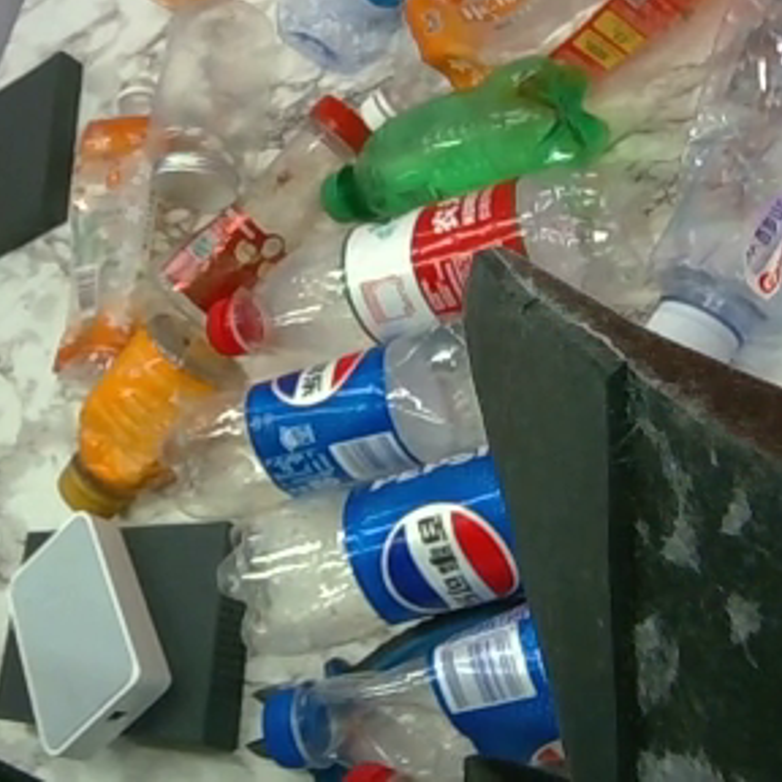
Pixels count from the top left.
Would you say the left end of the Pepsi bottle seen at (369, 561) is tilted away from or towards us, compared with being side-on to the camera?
Away.
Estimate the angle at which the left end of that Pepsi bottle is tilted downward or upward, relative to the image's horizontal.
Down by 18 degrees.
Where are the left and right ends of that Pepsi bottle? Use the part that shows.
(227, 606) and (512, 515)
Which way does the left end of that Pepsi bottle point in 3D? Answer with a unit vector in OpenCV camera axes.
x=-0.83, y=0.35, z=0.44
